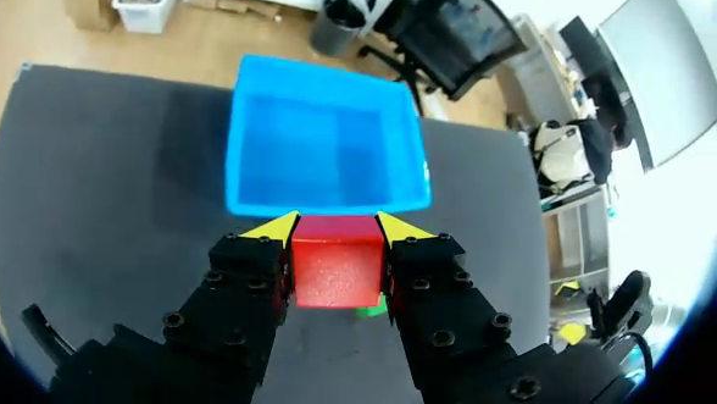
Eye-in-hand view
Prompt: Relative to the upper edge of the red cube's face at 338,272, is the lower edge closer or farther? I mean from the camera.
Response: farther

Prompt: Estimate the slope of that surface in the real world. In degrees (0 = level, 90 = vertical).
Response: 33 deg

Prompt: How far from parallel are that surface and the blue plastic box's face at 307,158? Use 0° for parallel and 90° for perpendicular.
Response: 32 deg

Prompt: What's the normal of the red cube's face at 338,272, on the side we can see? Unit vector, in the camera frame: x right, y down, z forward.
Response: [0.12, 0.28, -0.95]

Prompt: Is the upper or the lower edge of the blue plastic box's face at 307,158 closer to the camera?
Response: lower

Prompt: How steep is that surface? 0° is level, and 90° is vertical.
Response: 2 deg

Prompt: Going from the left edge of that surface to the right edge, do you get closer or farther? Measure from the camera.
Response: farther

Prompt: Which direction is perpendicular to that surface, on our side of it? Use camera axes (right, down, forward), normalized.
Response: [0.49, -0.12, -0.87]

